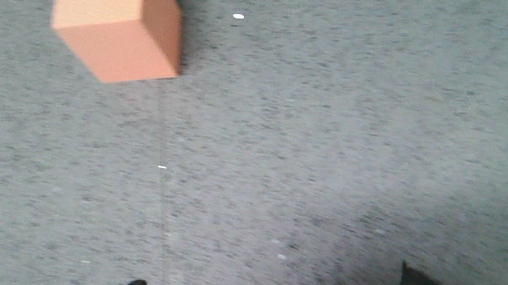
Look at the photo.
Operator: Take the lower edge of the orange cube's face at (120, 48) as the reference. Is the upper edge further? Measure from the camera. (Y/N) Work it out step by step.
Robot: Normal (right, down, forward): (0.00, 0.90, -0.44)
Result: N
